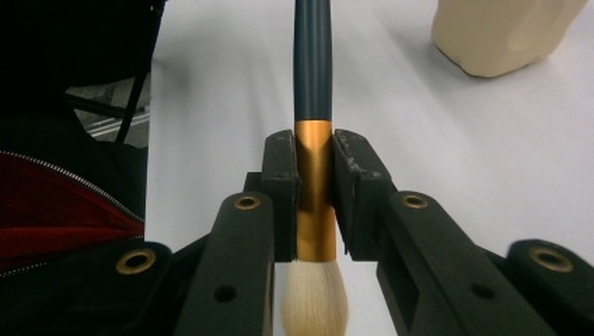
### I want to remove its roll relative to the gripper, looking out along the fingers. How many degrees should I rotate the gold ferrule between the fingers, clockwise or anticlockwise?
Turn it clockwise by 4°.

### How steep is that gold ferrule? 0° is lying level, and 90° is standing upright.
39°.

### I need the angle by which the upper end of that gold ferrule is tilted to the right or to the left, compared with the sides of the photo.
Left by 4°.

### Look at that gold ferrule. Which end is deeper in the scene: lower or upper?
Lower.

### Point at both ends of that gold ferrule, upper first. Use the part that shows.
(311, 120) and (320, 261)

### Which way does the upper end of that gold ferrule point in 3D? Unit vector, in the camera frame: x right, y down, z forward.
[-0.07, -0.99, -0.09]

